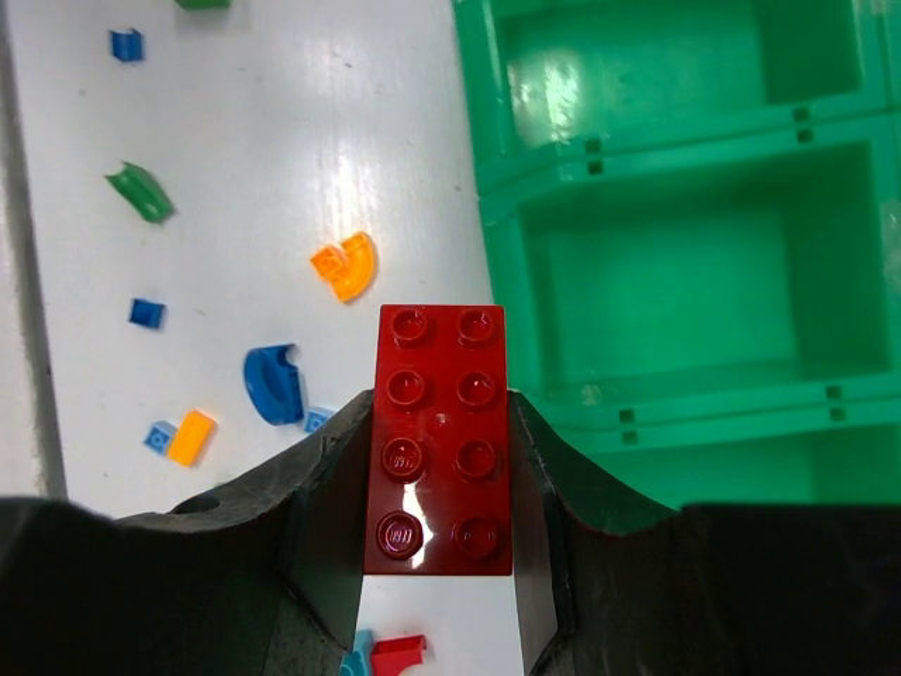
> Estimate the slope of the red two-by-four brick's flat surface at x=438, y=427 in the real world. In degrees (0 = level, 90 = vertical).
29°
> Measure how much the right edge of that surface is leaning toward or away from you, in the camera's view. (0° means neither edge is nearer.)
toward by 4°
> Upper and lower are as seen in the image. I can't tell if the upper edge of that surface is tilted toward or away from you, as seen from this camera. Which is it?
away
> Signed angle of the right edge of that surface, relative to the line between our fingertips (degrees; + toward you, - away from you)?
1
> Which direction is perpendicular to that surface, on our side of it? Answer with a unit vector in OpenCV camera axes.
[-0.05, -0.45, -0.89]
